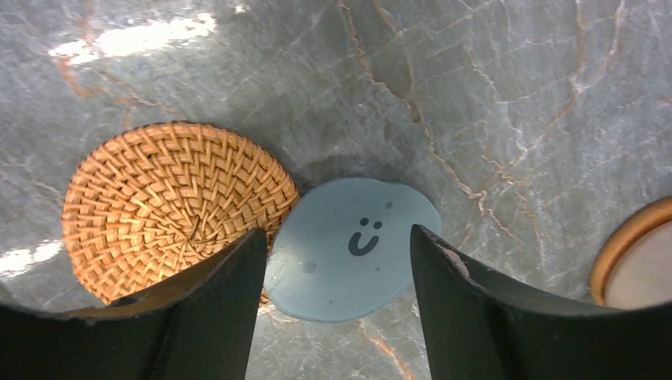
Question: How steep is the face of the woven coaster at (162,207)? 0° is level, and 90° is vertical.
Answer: 7°

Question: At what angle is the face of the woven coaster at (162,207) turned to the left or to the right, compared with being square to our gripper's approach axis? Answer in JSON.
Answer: {"direction": "right", "degrees": 13}

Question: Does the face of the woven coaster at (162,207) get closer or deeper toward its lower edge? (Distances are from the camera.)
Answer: Deeper

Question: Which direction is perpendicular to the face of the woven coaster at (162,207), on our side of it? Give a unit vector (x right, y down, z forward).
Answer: (0.18, 0.30, -0.94)

